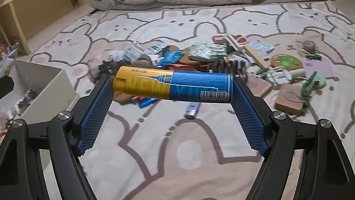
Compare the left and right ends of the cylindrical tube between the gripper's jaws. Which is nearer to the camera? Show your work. Ends: right (232, 89); left (113, 78)
Axis, left to right (right, down, forward): x=0.98, y=0.10, z=-0.15
Result: right
